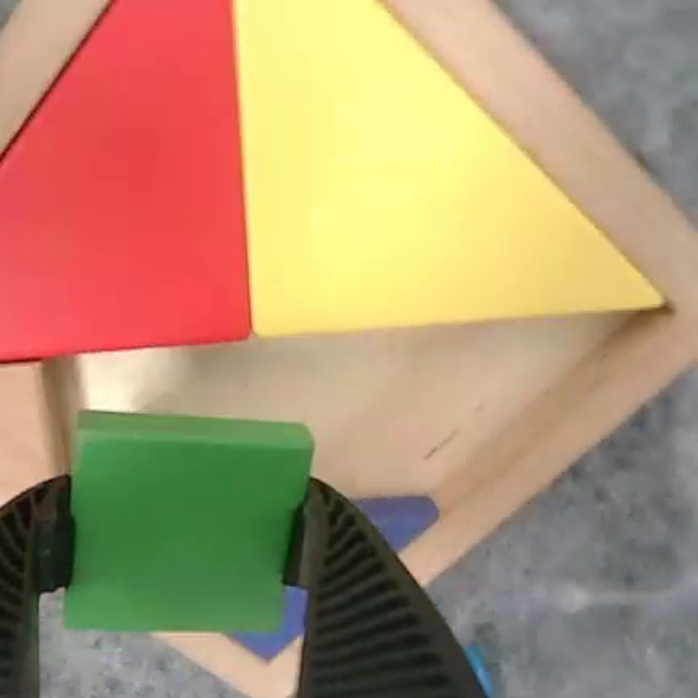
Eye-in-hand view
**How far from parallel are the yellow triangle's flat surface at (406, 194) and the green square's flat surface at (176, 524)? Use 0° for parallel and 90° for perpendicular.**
4°

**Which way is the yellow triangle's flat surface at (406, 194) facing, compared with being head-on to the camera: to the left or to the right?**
Right

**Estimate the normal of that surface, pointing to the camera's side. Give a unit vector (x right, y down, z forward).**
x=0.19, y=0.32, z=-0.93

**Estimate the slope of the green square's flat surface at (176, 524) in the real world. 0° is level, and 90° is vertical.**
4°

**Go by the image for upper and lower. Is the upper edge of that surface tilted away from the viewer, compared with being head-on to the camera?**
No

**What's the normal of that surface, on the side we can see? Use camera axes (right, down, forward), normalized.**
x=0.25, y=0.34, z=-0.90

